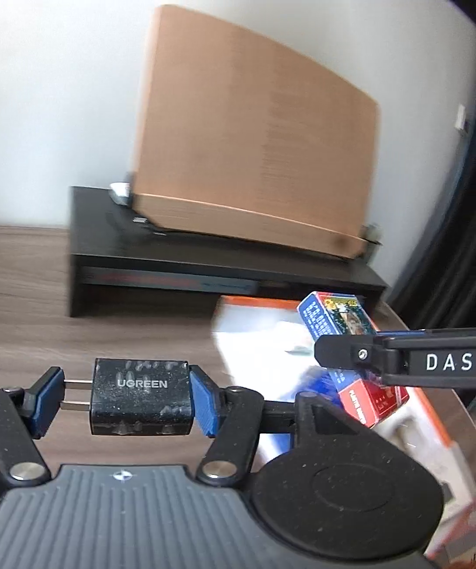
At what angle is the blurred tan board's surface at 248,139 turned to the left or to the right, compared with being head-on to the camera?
32° to the right
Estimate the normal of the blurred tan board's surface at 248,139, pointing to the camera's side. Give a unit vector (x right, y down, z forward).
(0.49, 0.35, -0.80)
